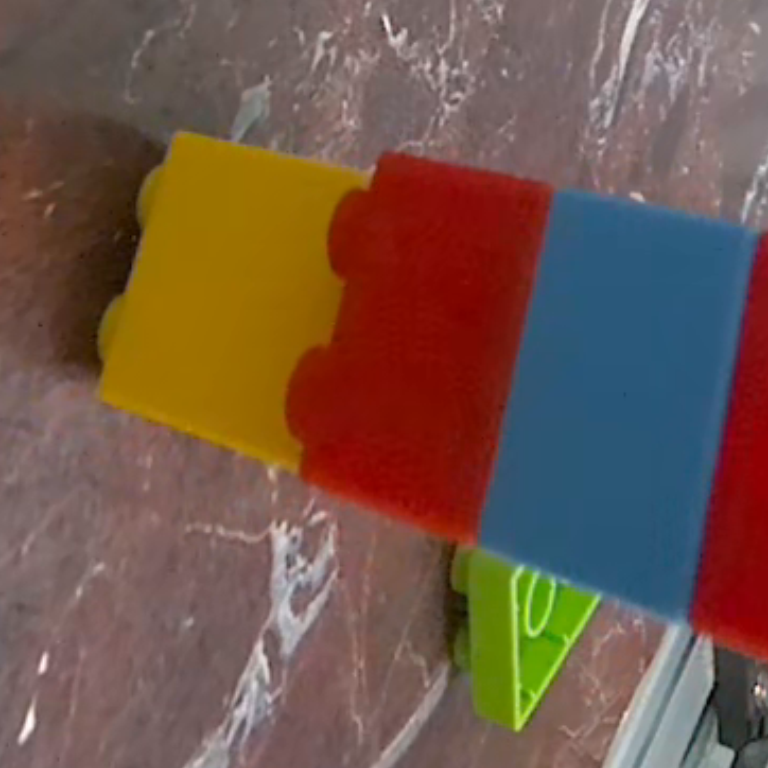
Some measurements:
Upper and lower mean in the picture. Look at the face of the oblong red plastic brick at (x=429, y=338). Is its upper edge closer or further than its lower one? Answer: Further.
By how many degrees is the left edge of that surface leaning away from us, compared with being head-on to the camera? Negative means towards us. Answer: 30
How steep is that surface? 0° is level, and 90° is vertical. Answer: 84 degrees.
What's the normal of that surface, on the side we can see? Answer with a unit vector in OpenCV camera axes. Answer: (-0.52, -0.18, -0.84)
